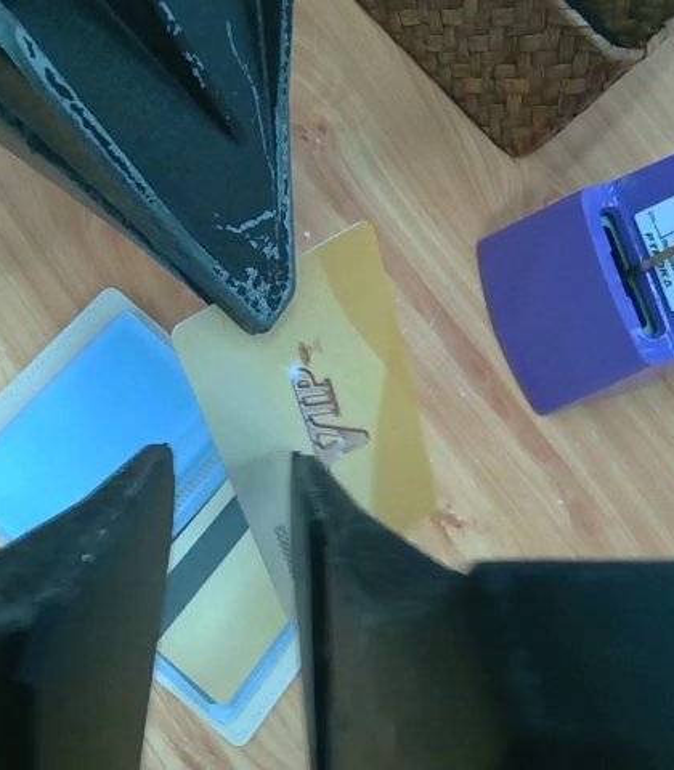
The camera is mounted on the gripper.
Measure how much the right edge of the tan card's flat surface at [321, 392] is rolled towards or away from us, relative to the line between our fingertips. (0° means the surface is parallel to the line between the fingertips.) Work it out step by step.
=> Normal (right, down, forward): x=0.62, y=0.21, z=-0.76
Line between the fingertips: x=0.99, y=-0.01, z=0.10
Result: away by 32 degrees
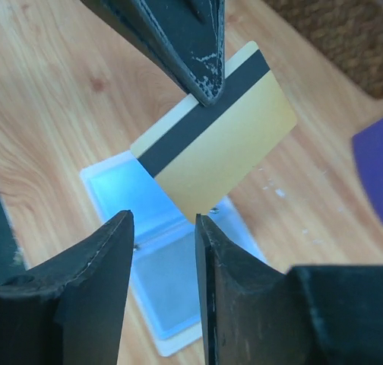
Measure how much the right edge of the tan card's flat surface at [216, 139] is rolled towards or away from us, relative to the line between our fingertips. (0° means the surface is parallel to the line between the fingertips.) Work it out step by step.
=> Normal (right, down, forward): x=0.41, y=0.11, z=-0.91
Line between the fingertips: x=1.00, y=-0.01, z=0.03
Result: away by 22 degrees
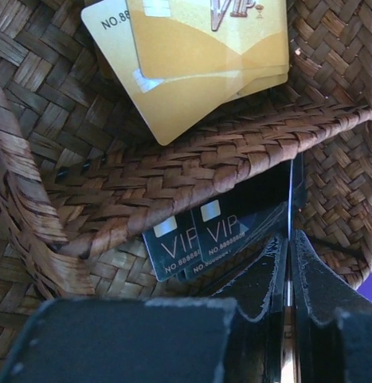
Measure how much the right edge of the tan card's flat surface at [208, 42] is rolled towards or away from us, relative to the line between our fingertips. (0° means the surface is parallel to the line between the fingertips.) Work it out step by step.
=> Normal (right, down, forward): x=0.55, y=0.22, z=-0.81
Line between the fingertips: x=0.96, y=0.01, z=-0.28
Result: away by 49 degrees
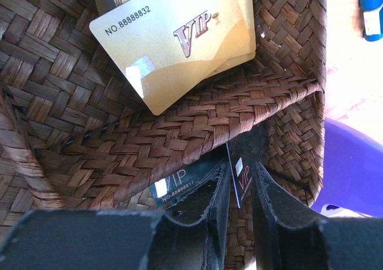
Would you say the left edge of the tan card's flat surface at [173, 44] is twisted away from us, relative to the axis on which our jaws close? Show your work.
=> Normal (right, down, forward): x=0.50, y=0.27, z=-0.82
Line between the fingertips: x=0.98, y=0.01, z=-0.20
Result: no
